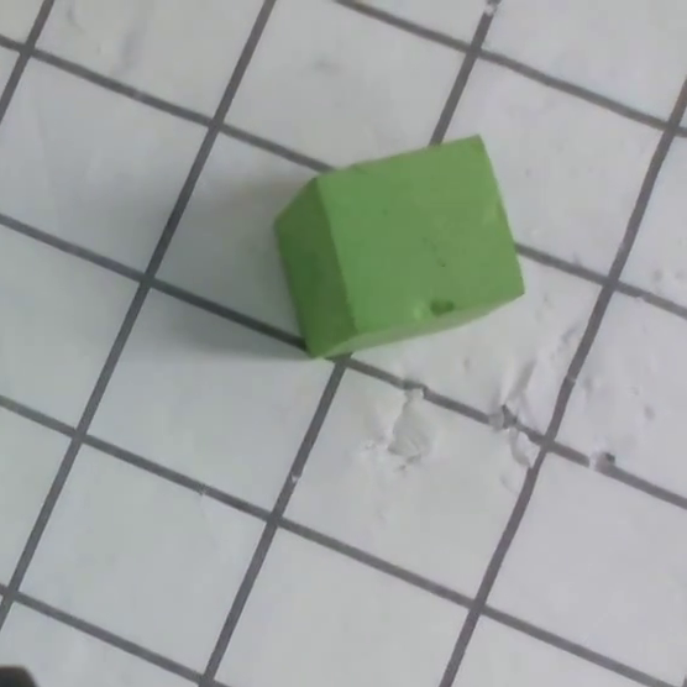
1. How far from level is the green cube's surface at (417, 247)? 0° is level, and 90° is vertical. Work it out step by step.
Normal (right, down, forward): (0.28, -0.19, -0.94)
Up: (0.30, -0.20, -0.93)
Result: 1 degree
